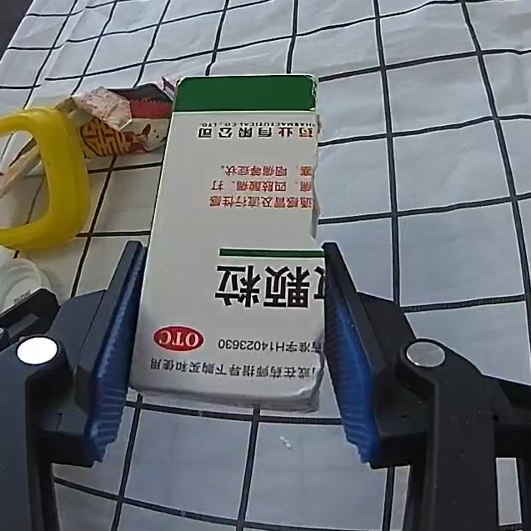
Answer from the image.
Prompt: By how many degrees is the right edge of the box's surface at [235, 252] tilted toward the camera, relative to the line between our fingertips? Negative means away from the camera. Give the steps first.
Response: Normal (right, down, forward): [-0.06, -0.29, -0.95]
Line between the fingertips: [1.00, -0.01, 0.07]
Result: 7

